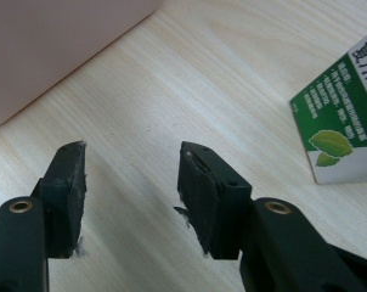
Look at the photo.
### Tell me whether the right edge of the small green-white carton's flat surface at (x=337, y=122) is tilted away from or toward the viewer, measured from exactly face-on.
Toward

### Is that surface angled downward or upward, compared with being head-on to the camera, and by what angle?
Down by 2°

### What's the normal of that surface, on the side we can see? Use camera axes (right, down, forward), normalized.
(-0.95, 0.06, -0.31)

